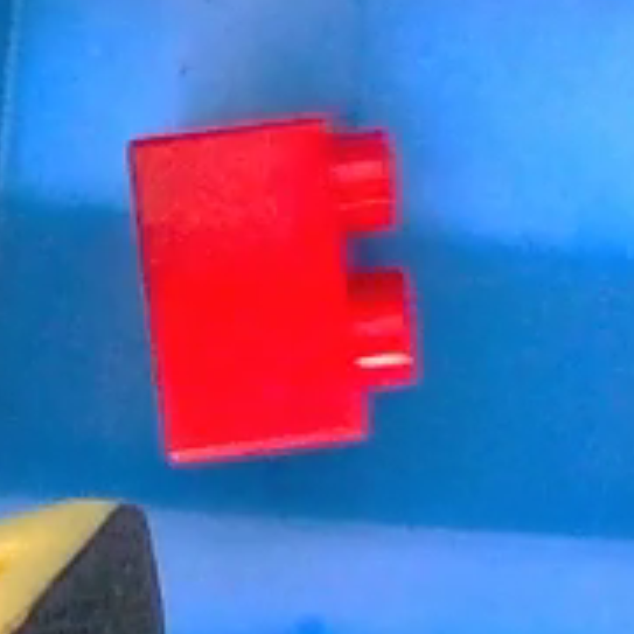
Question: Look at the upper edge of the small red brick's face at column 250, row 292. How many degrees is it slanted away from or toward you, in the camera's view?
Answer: 8 degrees toward me

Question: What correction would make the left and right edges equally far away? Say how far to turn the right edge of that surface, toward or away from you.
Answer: turn it 4 degrees away from me

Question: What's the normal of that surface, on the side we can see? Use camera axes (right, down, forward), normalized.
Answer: x=-0.02, y=0.15, z=-0.99

